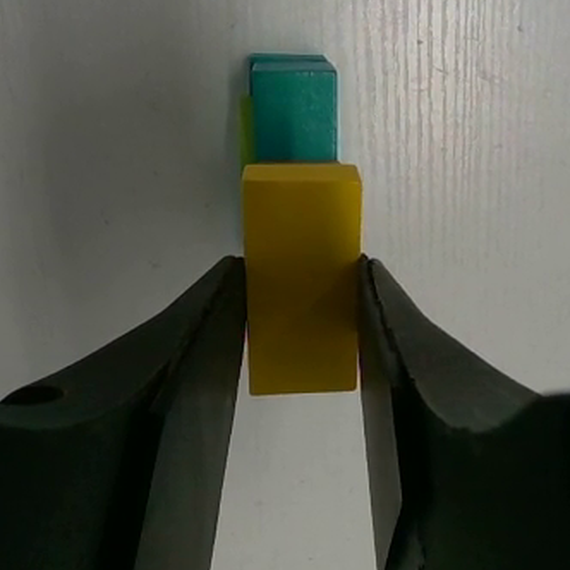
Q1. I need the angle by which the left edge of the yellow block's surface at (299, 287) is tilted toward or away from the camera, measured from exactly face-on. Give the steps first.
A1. Normal (right, down, forward): x=0.01, y=0.38, z=-0.92
Result: Toward by 2°.

